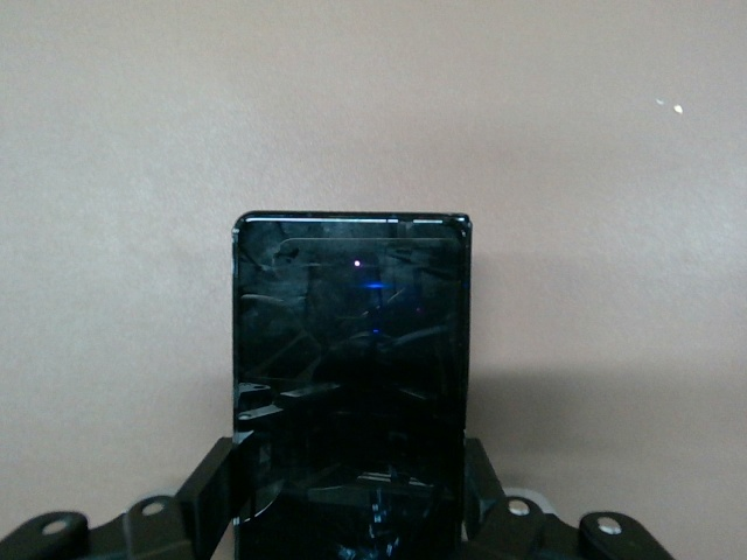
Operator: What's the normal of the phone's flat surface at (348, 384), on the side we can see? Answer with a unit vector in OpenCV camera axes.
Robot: [-0.02, 0.03, -1.00]
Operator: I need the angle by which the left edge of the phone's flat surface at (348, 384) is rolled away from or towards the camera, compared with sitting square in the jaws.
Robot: 0°.
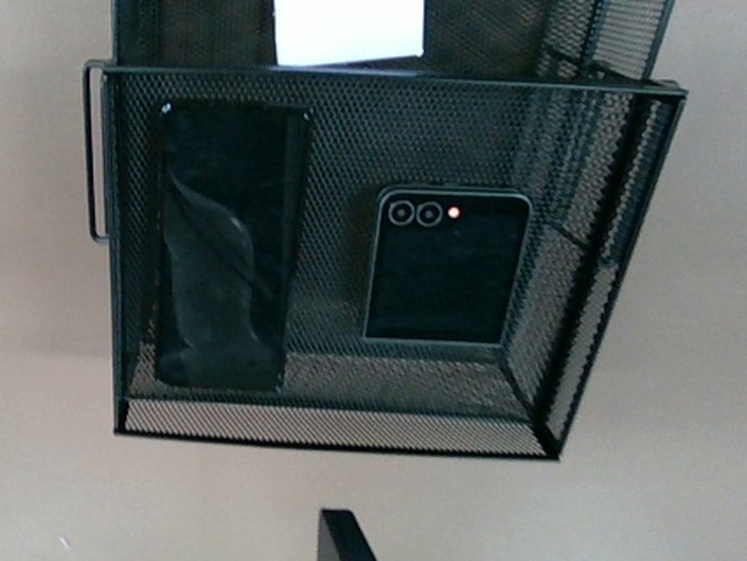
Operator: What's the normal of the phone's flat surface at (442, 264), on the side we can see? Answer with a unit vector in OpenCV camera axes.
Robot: [0.15, 0.41, -0.90]
